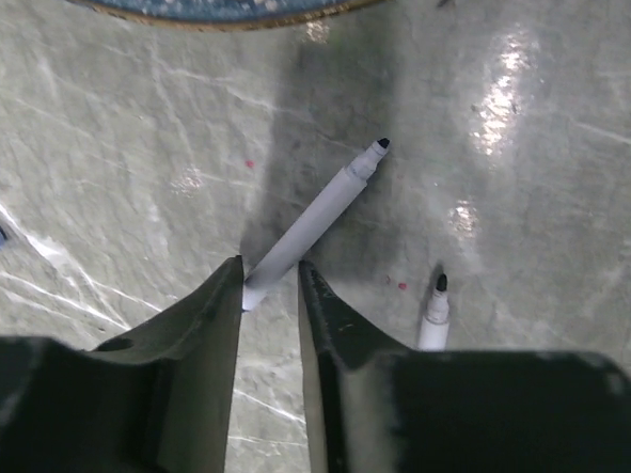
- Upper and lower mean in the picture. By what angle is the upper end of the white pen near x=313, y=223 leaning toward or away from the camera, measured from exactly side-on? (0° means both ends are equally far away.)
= 26° toward
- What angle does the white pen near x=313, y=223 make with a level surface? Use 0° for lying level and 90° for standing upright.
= 5°
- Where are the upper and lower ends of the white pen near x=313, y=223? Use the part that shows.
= x=388, y=139 and x=239, y=305
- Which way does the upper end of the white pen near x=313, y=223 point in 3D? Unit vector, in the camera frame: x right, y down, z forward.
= [0.61, -0.67, -0.43]
